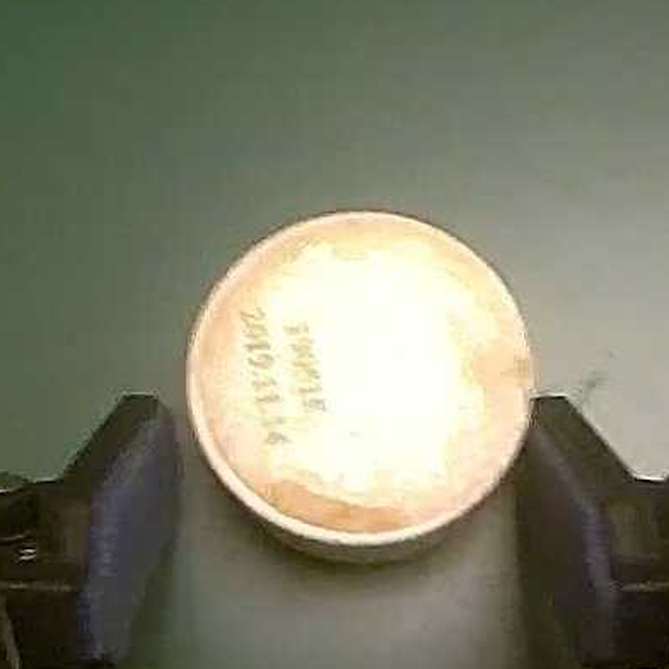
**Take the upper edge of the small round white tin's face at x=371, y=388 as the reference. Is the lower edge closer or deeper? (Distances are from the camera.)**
Closer.

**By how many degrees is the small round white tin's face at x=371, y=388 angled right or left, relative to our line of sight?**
1 deg left.

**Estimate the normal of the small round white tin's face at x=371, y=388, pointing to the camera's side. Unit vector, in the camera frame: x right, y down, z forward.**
(-0.05, -0.27, -0.96)

